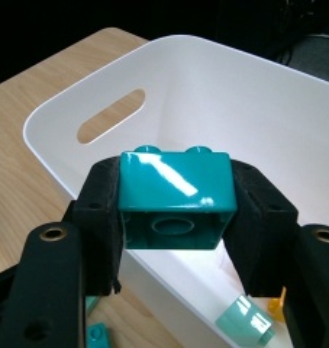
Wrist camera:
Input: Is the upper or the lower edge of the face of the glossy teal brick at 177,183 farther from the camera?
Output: Upper
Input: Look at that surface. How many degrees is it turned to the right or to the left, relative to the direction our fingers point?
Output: 7 degrees left
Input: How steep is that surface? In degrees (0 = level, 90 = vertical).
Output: 13 degrees
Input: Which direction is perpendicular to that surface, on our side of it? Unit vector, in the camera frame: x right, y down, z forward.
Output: [-0.02, -0.45, -0.89]
